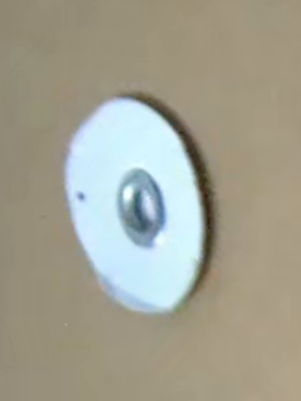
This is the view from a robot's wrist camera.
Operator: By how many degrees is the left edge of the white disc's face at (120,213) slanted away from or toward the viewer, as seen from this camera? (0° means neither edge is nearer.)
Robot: 60 degrees away
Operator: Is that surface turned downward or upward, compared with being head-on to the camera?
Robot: up
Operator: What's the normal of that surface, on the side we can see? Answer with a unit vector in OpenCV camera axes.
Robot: (-0.85, -0.08, -0.51)
